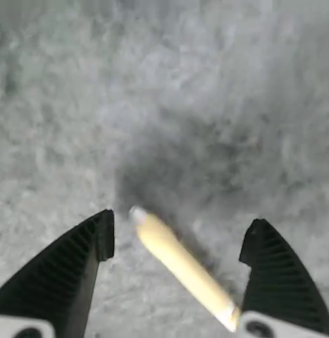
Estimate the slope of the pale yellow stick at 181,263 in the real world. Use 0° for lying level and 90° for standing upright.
2 degrees
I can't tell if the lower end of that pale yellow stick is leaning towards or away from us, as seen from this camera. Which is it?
away
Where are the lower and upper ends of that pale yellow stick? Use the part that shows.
240,326 and 130,209
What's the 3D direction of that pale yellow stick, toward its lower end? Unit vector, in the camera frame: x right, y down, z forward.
[0.58, 0.71, 0.41]
